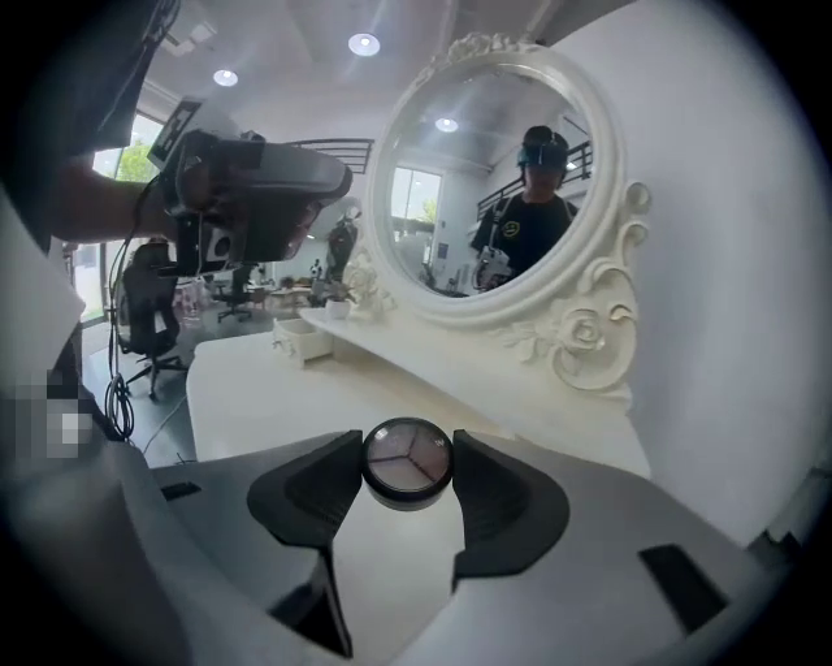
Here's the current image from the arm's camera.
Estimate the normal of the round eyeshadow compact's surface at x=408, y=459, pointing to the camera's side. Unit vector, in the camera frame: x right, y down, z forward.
(0.02, -0.50, -0.87)
